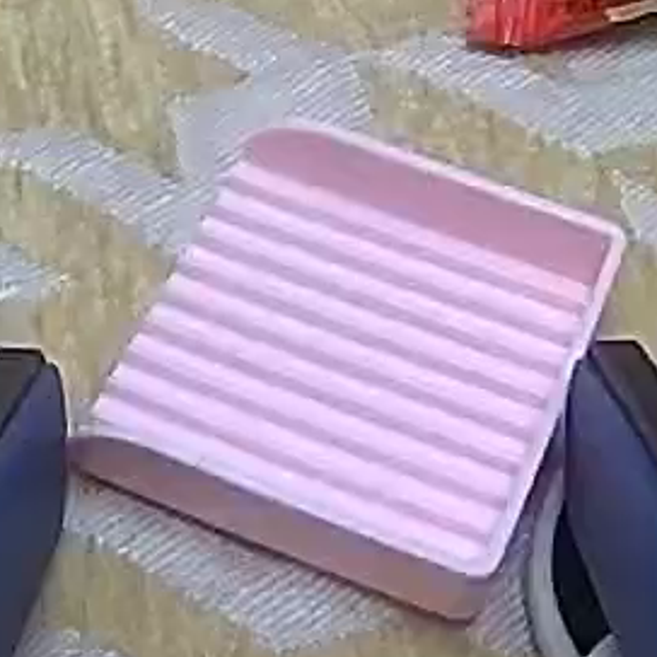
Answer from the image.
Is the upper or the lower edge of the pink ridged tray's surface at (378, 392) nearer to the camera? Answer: Lower.
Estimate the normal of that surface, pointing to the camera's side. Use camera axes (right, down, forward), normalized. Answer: x=-0.01, y=-0.52, z=-0.86
